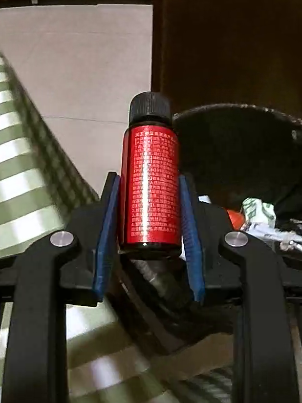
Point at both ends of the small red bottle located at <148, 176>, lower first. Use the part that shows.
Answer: <148, 260> and <149, 91>
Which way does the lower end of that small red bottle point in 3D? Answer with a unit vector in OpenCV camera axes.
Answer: (0.00, 0.93, -0.36)
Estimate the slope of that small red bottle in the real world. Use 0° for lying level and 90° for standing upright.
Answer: 8°
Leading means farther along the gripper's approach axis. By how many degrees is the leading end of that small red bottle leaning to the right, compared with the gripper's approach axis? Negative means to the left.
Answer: 0
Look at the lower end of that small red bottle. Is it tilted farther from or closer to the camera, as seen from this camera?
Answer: Closer to the camera
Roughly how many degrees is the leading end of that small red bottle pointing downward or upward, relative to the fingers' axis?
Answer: Upward by 36°
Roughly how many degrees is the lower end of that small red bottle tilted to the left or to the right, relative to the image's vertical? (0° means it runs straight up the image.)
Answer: 0°
